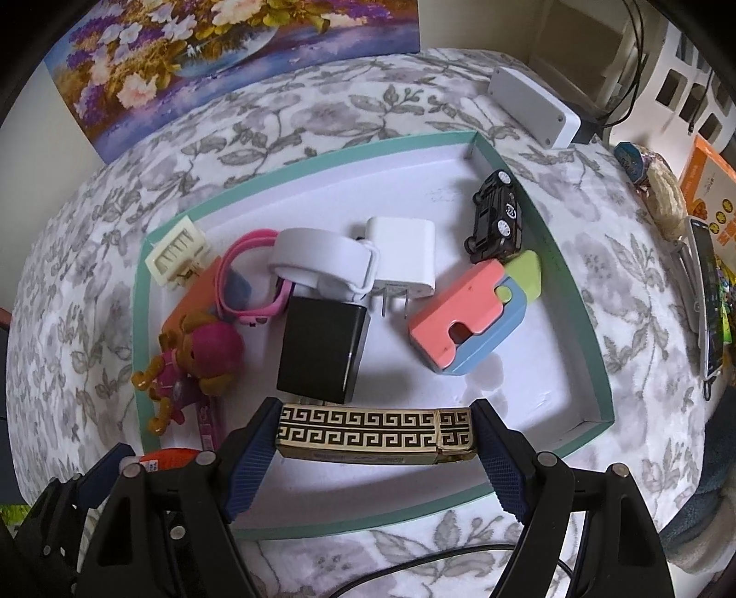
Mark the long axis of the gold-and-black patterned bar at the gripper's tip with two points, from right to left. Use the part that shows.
column 474, row 434 and column 276, row 431

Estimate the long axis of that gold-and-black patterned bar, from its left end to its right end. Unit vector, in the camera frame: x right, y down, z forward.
[1.00, 0.01, -0.02]

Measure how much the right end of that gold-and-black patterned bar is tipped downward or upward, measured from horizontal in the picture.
1 degree downward

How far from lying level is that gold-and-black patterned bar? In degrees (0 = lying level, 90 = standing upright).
4 degrees

